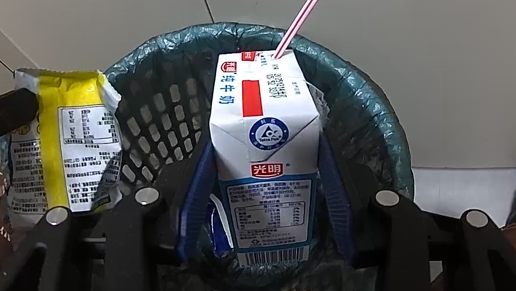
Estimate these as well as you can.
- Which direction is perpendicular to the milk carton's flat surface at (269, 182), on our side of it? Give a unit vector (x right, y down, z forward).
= x=0.08, y=0.63, z=-0.77
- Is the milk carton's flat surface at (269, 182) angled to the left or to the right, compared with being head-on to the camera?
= To the right.
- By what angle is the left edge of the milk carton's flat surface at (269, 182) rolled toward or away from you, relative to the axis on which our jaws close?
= 6 deg toward me.
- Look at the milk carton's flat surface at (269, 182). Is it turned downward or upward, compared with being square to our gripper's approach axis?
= Downward.
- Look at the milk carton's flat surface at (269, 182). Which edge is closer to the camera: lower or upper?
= The upper edge.
